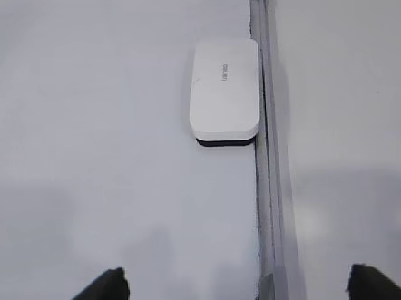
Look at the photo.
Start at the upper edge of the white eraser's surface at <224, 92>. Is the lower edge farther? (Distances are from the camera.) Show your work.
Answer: Normal (right, down, forward): (-0.12, -0.62, -0.77)
Result: nope
